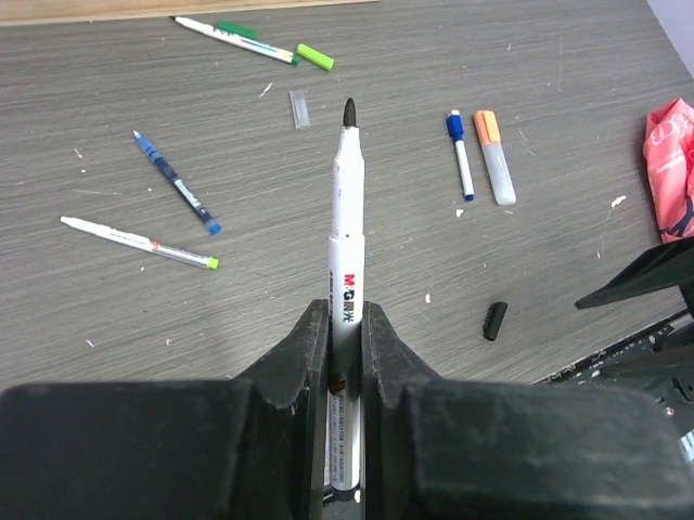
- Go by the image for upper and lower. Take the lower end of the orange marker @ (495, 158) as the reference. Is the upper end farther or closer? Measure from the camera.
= Farther.
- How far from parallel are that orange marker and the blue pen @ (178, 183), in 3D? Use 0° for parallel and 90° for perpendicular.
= 32 deg.
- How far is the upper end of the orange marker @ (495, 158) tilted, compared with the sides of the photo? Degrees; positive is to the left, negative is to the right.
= 15
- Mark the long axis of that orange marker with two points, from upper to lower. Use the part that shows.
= (481, 110) and (507, 205)
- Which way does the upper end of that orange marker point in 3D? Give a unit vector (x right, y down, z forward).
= x=-0.17, y=-0.96, z=0.23
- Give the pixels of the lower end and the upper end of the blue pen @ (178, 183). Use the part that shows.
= (218, 232) and (133, 130)
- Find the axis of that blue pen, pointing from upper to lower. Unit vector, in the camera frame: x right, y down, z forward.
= x=0.65, y=0.75, z=-0.07
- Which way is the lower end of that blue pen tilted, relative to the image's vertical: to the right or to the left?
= Right.
